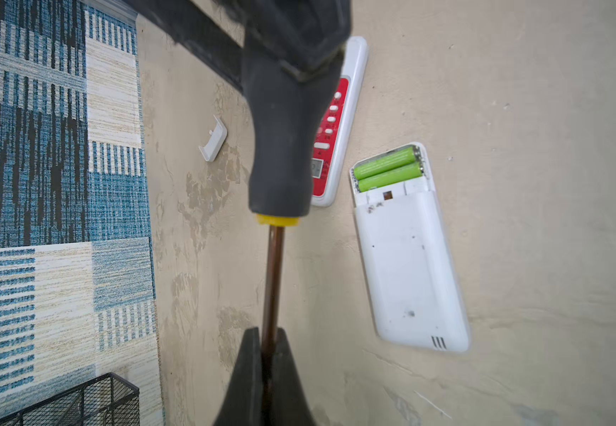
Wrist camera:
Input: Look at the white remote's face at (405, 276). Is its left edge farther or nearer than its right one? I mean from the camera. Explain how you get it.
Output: Normal (right, down, forward): (-0.56, -0.02, -0.83)
Result: Farther.
